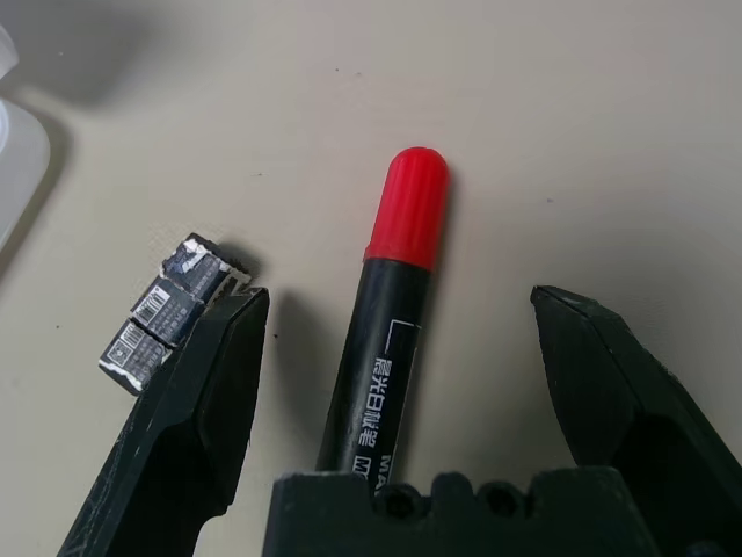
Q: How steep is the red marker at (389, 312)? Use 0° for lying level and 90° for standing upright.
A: 2 degrees
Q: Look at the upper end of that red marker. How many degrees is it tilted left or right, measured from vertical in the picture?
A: 12 degrees right
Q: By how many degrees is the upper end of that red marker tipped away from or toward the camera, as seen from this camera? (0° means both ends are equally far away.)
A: 7 degrees away from the camera
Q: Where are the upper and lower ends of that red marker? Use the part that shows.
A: (424, 148) and (353, 484)
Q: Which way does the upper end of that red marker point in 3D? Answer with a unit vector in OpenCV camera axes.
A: (0.21, -0.96, 0.17)
